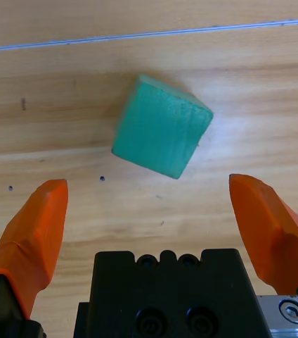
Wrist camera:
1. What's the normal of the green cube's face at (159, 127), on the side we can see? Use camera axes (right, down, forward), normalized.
[0.07, 0.41, -0.91]
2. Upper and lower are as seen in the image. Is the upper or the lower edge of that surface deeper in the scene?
The lower edge
